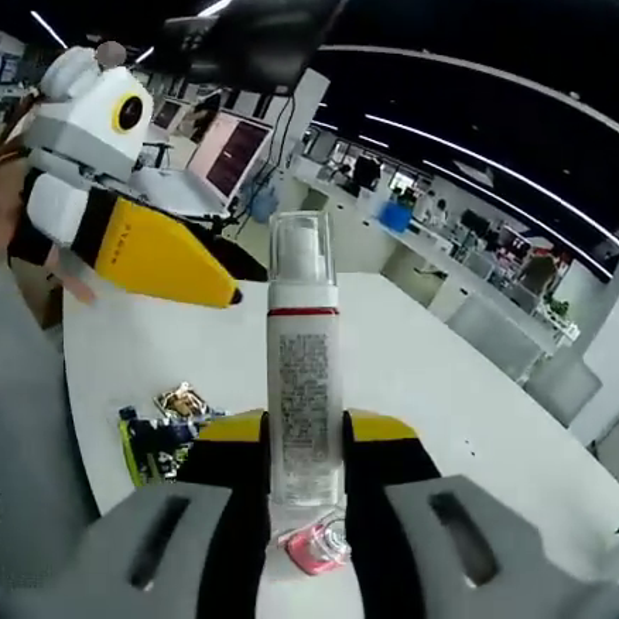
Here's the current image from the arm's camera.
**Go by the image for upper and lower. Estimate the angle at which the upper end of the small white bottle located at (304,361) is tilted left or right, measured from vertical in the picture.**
1 degree left

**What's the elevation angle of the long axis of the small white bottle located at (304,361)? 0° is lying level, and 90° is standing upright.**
45 degrees

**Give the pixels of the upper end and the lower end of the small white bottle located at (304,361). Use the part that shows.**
(302,212) and (307,507)

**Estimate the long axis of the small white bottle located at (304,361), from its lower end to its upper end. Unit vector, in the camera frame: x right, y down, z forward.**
(-0.02, -0.99, 0.16)

